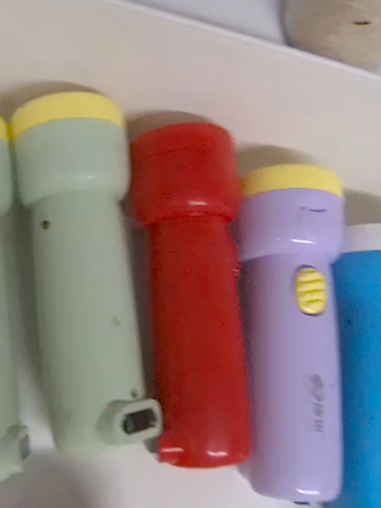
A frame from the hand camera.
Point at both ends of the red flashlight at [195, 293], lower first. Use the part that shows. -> [208, 467] and [182, 123]
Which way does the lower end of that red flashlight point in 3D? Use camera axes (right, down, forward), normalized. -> x=0.08, y=0.98, z=-0.16
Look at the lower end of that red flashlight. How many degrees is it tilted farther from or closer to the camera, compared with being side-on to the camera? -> 6° closer.
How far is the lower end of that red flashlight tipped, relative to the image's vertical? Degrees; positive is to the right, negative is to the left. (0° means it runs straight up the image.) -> 4
